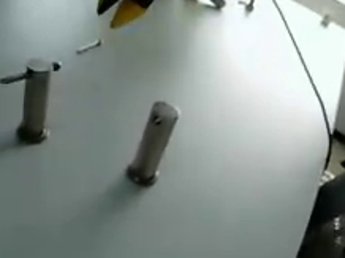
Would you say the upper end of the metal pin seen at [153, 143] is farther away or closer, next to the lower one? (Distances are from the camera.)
Closer
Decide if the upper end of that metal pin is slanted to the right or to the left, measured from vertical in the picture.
Right
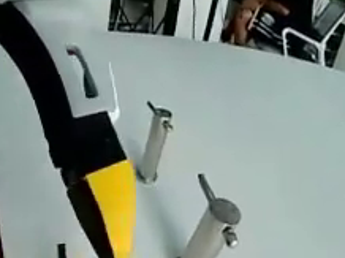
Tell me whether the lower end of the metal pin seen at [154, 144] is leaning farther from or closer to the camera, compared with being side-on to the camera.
Farther
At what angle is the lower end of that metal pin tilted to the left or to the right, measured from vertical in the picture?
Left by 16°
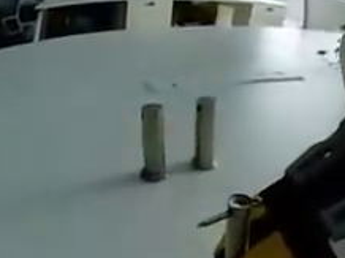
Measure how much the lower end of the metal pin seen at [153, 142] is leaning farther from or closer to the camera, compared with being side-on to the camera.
Farther by 26°
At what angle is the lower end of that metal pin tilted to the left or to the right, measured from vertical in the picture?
Right by 3°
